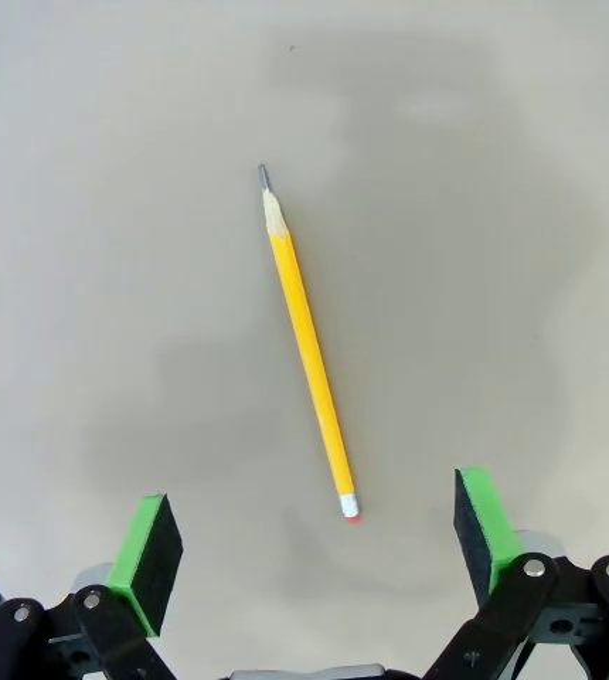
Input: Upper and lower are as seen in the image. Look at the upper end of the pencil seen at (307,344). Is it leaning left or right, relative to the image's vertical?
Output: left
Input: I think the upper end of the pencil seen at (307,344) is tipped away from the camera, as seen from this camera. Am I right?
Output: nope
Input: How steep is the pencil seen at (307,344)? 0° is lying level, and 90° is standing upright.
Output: 0°
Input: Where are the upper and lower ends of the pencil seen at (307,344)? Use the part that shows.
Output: (261,166) and (354,522)
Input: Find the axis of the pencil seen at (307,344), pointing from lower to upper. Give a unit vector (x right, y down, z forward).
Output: [-0.24, -0.92, -0.32]
